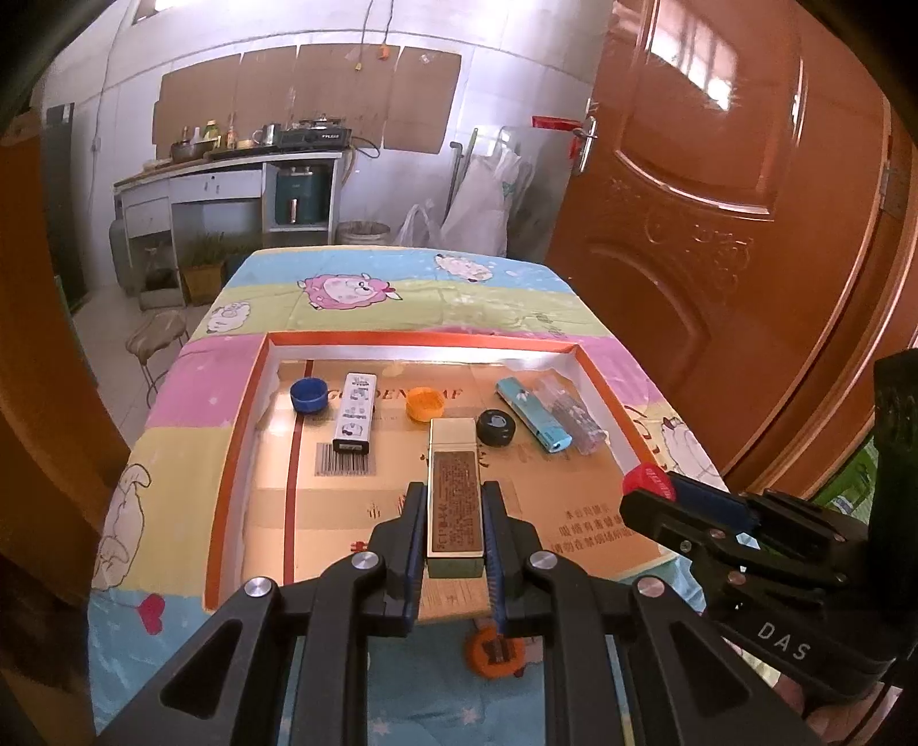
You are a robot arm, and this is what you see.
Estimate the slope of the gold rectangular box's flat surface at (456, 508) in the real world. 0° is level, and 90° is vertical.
10°
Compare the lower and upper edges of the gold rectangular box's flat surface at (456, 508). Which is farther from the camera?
The upper edge
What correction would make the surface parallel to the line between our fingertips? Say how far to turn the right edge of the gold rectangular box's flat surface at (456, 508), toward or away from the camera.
0°
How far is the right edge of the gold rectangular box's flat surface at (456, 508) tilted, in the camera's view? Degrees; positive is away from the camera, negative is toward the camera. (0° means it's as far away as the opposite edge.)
1
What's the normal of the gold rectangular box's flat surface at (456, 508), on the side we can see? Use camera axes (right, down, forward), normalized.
x=0.02, y=-0.78, z=-0.63
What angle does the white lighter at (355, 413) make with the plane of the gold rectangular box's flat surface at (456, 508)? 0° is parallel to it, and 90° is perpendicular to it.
3°
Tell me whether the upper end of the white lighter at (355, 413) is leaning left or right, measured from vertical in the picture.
Right
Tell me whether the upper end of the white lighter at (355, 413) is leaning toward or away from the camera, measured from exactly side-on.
Away from the camera
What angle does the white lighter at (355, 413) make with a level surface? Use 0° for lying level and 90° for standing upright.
2°
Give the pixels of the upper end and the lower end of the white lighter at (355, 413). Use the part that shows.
(363, 371) and (348, 456)
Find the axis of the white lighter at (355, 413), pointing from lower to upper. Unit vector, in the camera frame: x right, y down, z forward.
x=-0.09, y=-0.59, z=0.80
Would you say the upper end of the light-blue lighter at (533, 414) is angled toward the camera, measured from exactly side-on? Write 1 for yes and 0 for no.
0
